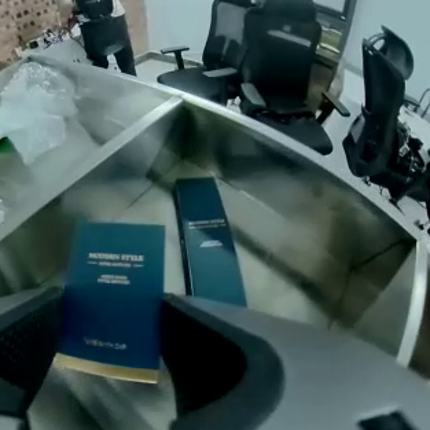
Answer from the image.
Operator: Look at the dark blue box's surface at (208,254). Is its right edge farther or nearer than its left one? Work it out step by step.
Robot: Normal (right, down, forward): [0.22, -0.41, -0.89]
Result: farther
